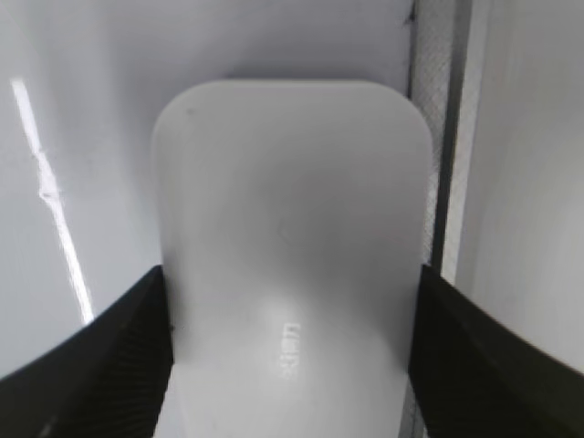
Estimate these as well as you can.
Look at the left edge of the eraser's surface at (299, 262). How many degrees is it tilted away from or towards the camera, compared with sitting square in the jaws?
Towards the camera by 2°
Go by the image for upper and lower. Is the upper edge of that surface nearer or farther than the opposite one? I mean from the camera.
Nearer
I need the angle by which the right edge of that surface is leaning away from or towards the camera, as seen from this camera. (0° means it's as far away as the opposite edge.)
Away from the camera by 5°
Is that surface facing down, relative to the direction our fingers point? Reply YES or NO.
NO
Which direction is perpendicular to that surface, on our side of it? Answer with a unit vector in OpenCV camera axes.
(0.06, 0.29, -0.95)
